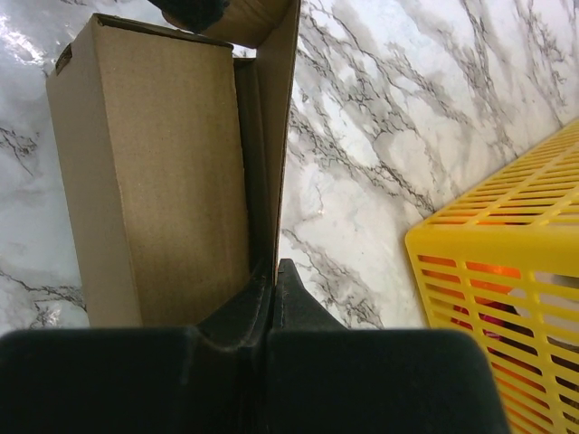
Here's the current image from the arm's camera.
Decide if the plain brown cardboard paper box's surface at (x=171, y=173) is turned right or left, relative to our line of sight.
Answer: right
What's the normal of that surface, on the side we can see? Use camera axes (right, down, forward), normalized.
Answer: [0.61, 0.08, -0.79]
